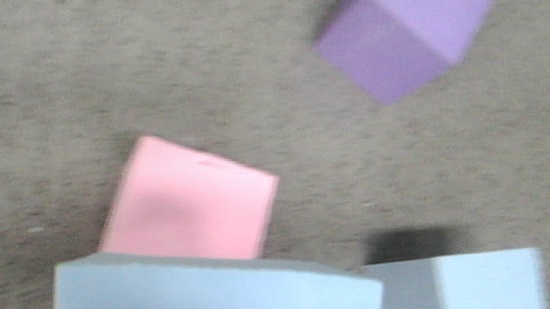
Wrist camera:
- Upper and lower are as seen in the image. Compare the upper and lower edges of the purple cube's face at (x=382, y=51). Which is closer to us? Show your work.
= Normal (right, down, forward): x=-0.49, y=0.76, z=-0.43
Result: Upper.
